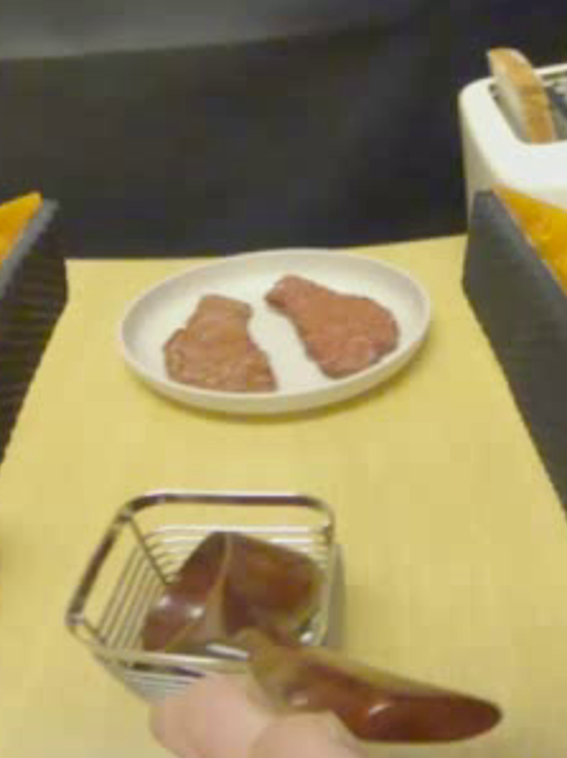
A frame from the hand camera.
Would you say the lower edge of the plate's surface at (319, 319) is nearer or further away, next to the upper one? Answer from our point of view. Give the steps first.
Normal (right, down, forward): [-0.18, -0.74, -0.65]
Result: nearer
